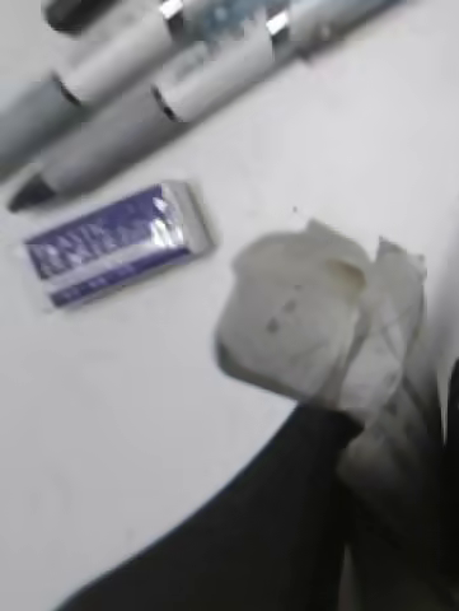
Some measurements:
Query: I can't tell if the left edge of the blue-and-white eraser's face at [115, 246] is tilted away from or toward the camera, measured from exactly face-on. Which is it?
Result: Away.
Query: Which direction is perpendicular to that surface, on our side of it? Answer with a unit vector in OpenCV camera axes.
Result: (-0.36, 0.23, -0.90)
